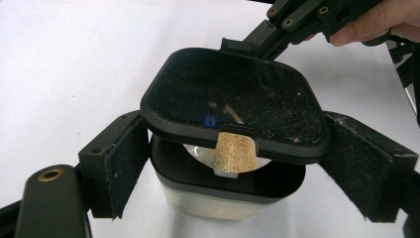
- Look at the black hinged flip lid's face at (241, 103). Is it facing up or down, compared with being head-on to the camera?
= up
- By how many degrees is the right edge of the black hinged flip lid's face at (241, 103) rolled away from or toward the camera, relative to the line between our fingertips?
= 6° away
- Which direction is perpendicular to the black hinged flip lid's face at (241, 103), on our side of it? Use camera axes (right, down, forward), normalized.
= (0.10, -0.68, -0.73)
